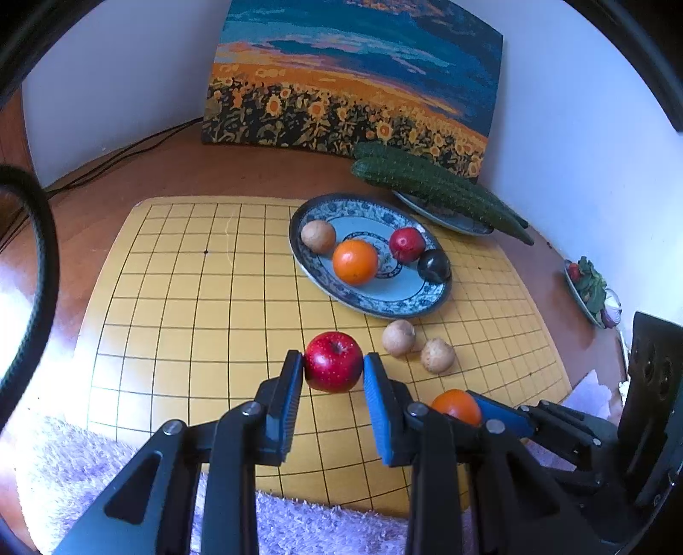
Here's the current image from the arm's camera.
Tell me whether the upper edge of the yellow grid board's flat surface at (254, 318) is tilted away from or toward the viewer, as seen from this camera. away
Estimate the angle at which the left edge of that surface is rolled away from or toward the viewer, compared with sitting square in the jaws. toward by 13 degrees
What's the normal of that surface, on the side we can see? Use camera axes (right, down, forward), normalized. x=0.27, y=-0.63, z=-0.72
